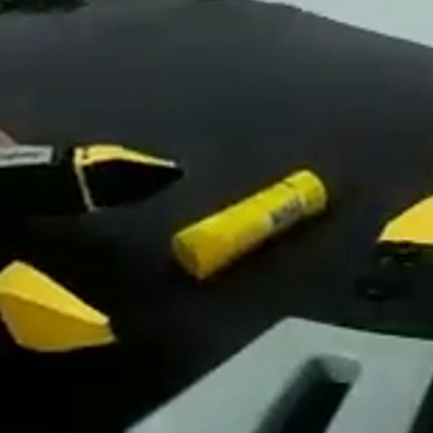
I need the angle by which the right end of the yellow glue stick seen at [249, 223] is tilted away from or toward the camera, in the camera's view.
away from the camera by 29 deg
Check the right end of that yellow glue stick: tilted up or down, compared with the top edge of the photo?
up
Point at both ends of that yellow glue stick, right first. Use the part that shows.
[322, 183] and [177, 261]
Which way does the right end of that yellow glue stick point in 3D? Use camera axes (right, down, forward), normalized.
[0.79, -0.42, 0.44]
